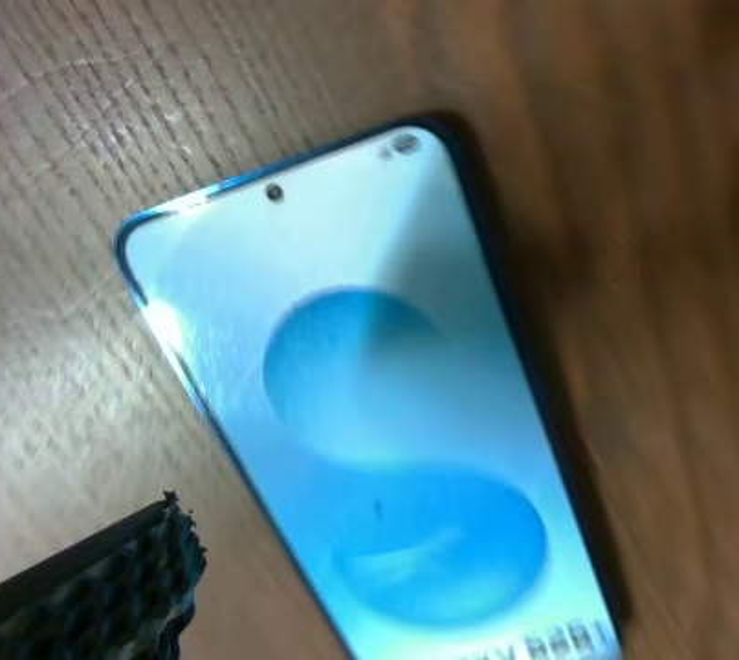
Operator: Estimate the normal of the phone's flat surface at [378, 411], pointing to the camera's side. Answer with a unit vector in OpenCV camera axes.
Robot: (-0.12, 0.34, -0.93)
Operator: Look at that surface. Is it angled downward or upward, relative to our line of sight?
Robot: Down
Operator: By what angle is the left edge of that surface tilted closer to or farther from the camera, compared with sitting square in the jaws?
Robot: 3 deg closer
